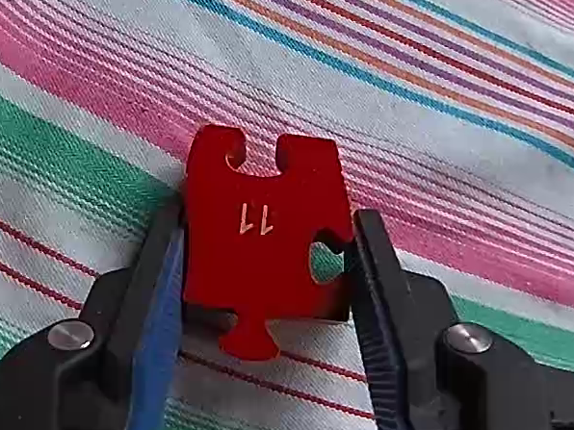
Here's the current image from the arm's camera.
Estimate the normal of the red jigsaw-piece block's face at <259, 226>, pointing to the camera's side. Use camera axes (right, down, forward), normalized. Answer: (0.06, -0.27, -0.96)
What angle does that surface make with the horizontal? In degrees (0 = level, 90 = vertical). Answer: 12°
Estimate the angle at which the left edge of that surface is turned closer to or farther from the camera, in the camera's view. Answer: closer by 1°
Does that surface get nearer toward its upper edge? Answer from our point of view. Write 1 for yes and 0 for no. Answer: 0
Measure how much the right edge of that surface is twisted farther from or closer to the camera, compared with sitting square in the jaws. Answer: farther by 1°
